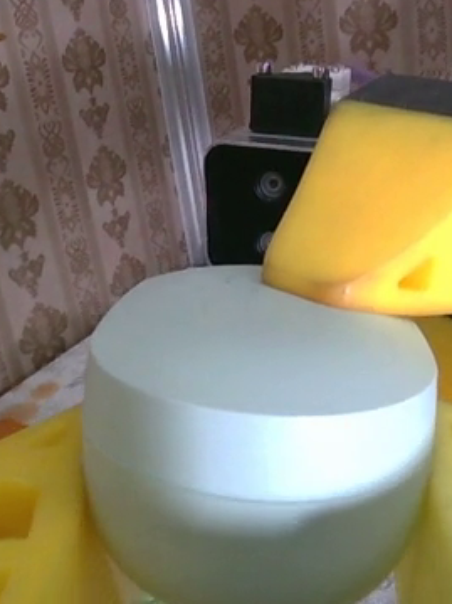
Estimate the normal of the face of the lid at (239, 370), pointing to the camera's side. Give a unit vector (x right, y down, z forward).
(0.05, -0.93, -0.37)
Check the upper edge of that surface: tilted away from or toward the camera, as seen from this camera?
Away
